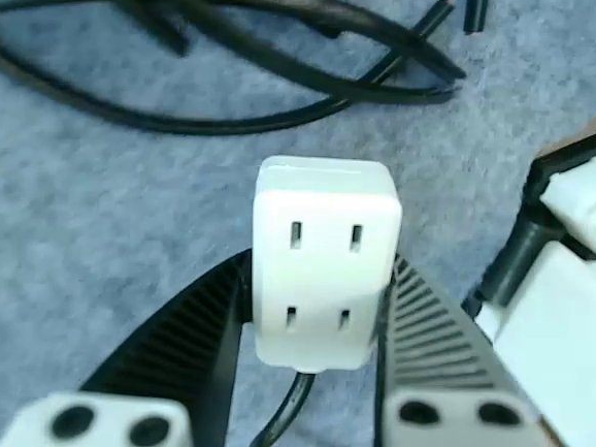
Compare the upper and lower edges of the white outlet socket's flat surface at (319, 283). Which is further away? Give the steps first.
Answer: Normal (right, down, forward): [-0.03, 0.52, -0.86]
Result: the lower edge
